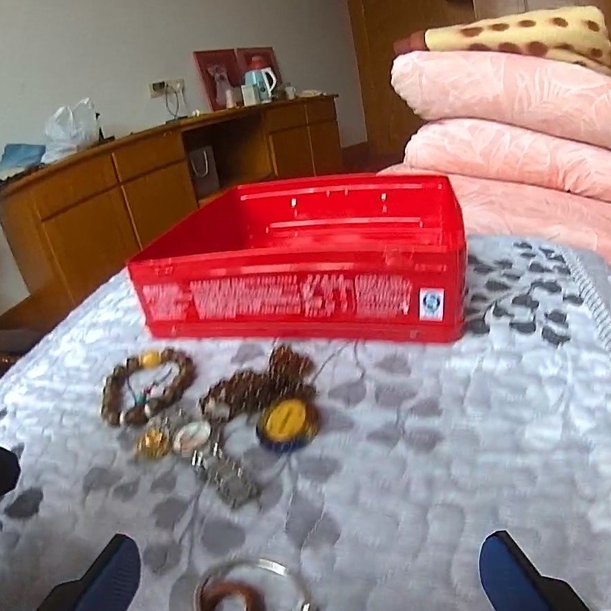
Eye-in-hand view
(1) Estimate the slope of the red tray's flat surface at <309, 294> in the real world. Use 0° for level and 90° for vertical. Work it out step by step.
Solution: Normal (right, down, forward): [-0.25, 0.48, -0.84]
Up: [-0.14, -0.88, -0.46]
Result: 90 degrees.
